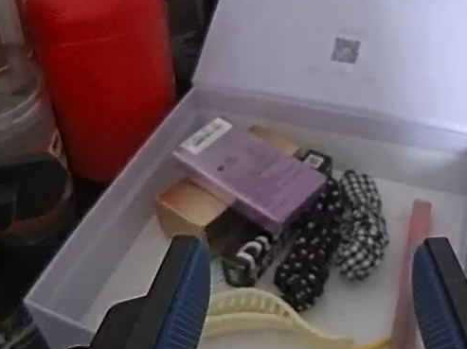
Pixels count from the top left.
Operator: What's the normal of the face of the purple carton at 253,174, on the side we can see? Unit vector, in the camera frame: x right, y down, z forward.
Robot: (0.00, -0.68, -0.73)
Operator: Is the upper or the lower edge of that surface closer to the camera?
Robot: lower
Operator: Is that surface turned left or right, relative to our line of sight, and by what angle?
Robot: right by 2°
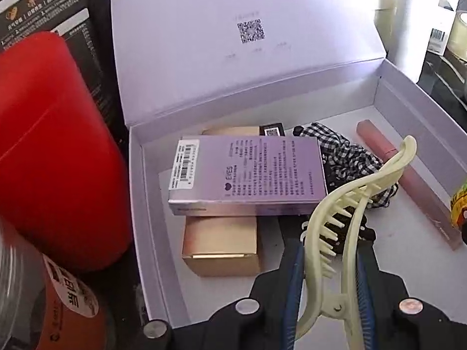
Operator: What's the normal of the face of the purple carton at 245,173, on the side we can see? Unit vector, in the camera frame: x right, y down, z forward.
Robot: (-0.07, -0.58, -0.81)
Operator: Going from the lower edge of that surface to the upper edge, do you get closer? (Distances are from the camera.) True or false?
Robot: false
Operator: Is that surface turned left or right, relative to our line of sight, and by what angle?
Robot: left by 3°
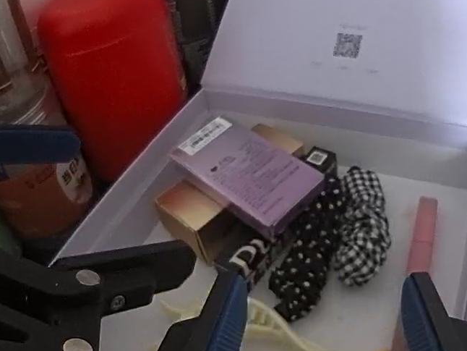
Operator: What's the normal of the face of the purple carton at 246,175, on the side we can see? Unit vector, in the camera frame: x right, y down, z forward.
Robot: (-0.12, -0.67, -0.74)
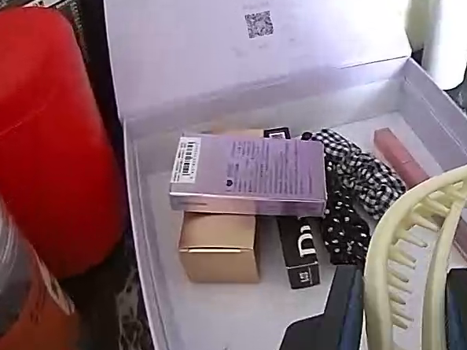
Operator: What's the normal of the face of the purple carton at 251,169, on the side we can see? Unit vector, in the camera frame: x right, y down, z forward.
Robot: (-0.02, -0.66, -0.75)
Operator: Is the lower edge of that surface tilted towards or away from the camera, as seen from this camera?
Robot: towards
